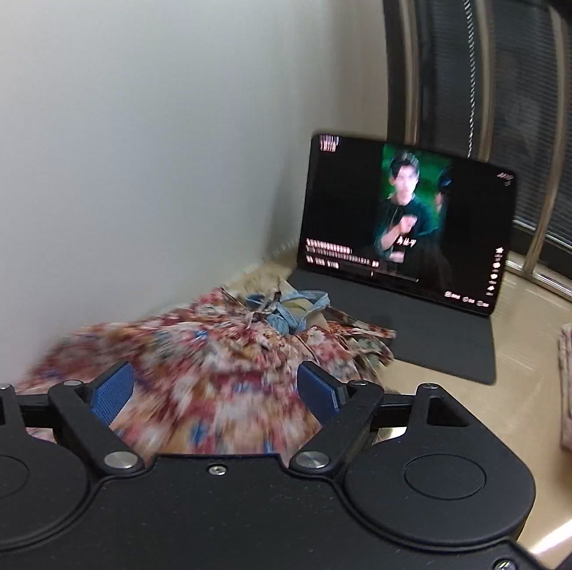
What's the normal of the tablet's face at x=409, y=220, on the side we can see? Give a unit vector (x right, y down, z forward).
(-0.35, 0.22, -0.91)
